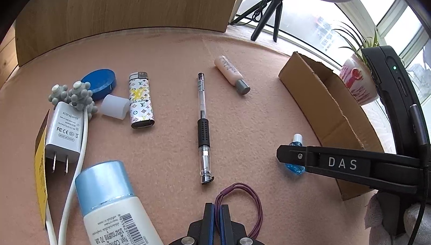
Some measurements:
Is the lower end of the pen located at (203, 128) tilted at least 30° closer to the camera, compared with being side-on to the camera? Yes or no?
yes
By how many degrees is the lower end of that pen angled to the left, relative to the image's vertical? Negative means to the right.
-3
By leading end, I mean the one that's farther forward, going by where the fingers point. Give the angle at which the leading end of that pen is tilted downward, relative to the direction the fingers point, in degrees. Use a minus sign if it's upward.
-50
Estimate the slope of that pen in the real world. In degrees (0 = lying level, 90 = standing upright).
1°
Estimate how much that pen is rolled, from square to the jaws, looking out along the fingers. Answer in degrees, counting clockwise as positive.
-6
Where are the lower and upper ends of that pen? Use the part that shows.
(206, 184) and (201, 72)
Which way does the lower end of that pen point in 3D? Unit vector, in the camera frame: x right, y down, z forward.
(0.08, 0.77, -0.63)
